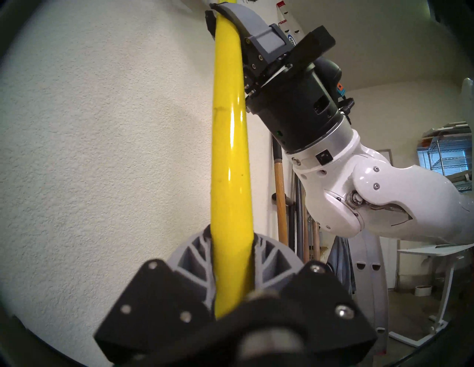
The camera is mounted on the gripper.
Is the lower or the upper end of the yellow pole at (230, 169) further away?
upper

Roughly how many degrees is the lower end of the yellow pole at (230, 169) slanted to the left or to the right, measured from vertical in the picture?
right by 2 degrees

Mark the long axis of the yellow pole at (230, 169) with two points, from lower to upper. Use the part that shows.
(235, 317) and (225, 14)

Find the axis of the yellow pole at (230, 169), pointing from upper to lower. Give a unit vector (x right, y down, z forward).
(0.04, 0.98, -0.19)

